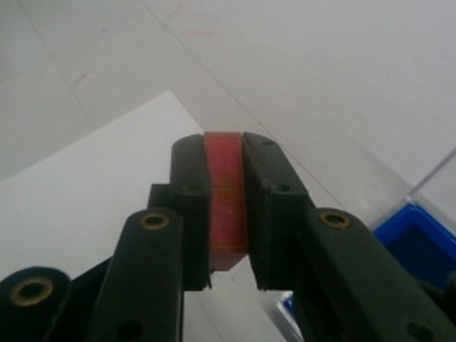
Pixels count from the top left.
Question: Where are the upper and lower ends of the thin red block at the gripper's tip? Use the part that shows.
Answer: <223, 131> and <233, 270>

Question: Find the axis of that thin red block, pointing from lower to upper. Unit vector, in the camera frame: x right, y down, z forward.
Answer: (-0.06, -0.88, 0.46)

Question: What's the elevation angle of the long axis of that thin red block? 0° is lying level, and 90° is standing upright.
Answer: 2 deg.

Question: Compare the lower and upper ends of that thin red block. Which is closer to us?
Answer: Lower.

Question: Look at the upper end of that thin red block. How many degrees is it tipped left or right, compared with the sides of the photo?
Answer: 4 deg left.

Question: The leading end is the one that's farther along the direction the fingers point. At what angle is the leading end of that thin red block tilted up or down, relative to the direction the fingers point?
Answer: 41 deg up.

